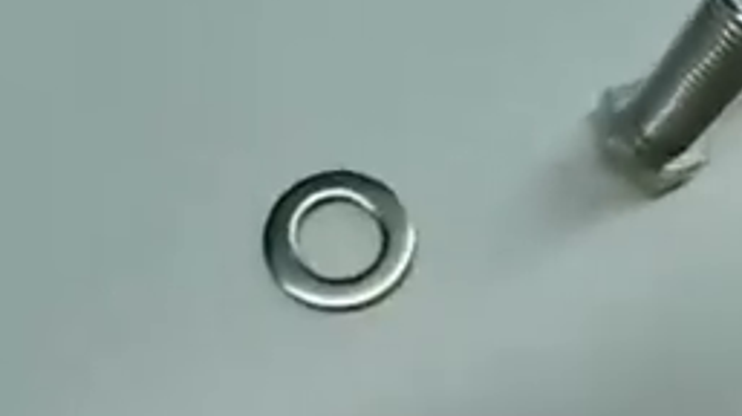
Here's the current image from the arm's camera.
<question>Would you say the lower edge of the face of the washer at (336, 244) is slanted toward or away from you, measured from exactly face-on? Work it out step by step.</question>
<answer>Normal (right, down, forward): x=0.01, y=-0.39, z=-0.92
Result: toward</answer>
